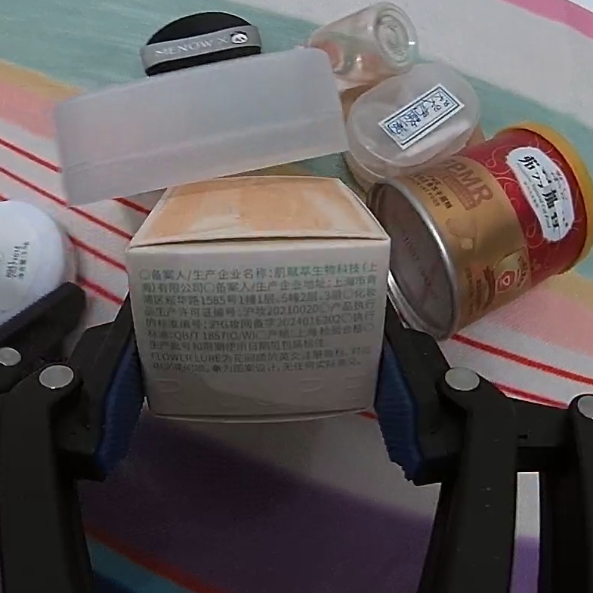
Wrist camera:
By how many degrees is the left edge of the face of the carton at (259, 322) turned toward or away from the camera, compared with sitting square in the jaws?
1° toward the camera

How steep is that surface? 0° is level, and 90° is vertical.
39°

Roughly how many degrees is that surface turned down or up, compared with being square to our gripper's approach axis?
8° up

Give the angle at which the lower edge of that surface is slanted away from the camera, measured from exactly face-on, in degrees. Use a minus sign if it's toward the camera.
26

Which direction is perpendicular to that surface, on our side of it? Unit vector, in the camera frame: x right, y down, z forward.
(0.11, 0.38, -0.92)

